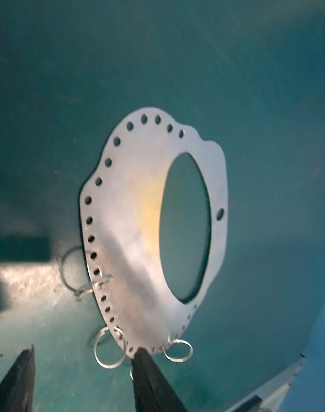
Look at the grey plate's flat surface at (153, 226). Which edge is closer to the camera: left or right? left
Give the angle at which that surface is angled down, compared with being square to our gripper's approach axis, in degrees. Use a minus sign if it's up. -4
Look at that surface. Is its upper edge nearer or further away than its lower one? nearer
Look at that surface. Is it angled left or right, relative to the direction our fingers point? right
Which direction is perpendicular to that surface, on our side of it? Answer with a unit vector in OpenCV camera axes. x=0.72, y=0.27, z=-0.63
